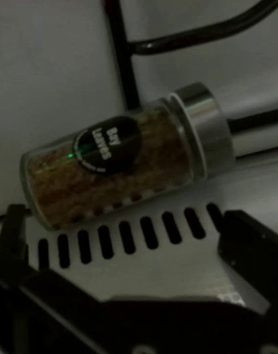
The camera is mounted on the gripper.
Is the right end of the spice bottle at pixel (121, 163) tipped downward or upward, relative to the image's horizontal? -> up
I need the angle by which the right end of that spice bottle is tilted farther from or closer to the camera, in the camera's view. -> 2° farther
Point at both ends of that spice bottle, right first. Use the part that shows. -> (227, 126) and (25, 196)
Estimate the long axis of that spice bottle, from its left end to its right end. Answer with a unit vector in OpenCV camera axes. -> (0.94, -0.33, 0.07)
